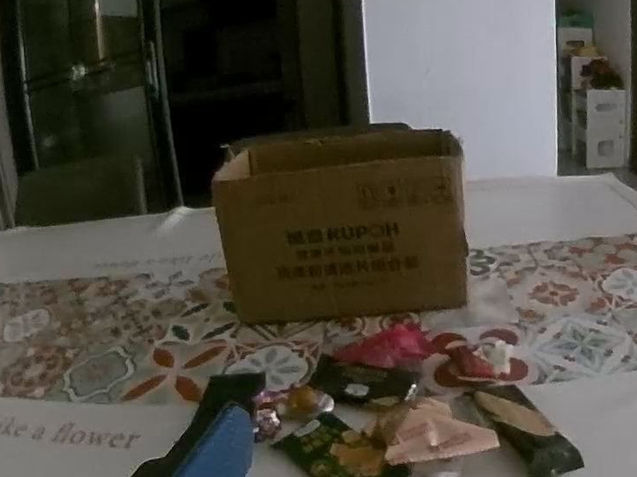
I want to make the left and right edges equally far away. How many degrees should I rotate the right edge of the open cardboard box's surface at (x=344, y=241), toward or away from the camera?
Turn it away from the camera by 5°.
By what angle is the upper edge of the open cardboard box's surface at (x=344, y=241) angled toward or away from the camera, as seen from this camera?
Toward by 23°.
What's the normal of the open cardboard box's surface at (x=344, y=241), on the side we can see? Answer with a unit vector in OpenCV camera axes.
x=-0.12, y=0.39, z=-0.91
